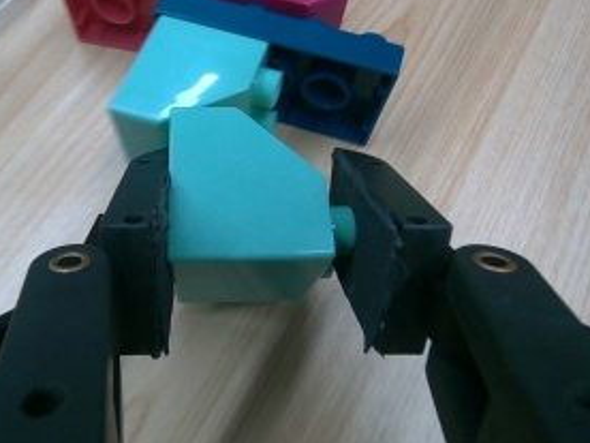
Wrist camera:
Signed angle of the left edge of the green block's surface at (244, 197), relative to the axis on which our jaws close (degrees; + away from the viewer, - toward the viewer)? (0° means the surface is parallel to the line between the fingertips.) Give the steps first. Normal (right, down, forward): [0.10, -0.44, -0.89]
Line between the fingertips: [0.99, 0.00, 0.15]
Result: 2
